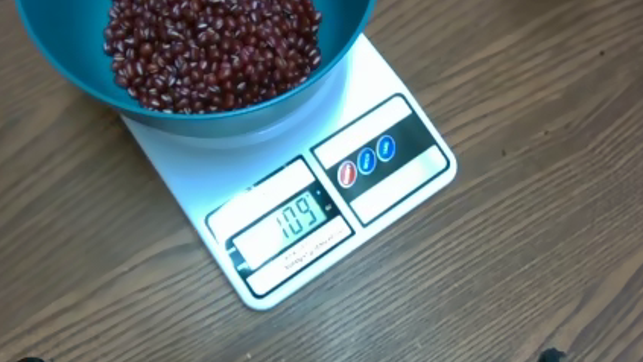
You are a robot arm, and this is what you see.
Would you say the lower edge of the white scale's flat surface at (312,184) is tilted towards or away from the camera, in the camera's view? Towards the camera.
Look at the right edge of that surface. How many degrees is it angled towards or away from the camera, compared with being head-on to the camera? Away from the camera by 7 degrees.
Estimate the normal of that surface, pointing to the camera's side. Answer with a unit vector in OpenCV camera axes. x=0.14, y=-0.22, z=-0.97
